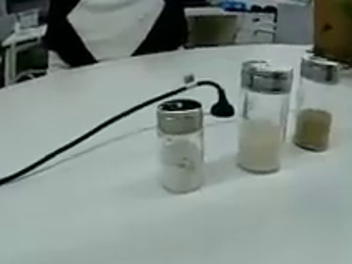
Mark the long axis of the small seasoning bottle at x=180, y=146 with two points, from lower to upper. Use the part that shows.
x=181, y=193 and x=180, y=100
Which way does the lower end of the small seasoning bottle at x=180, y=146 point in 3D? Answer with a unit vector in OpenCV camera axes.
[0.03, 0.92, 0.38]
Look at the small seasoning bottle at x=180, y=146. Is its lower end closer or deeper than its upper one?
deeper
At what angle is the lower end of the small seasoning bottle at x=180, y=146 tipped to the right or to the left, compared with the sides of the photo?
right by 1°
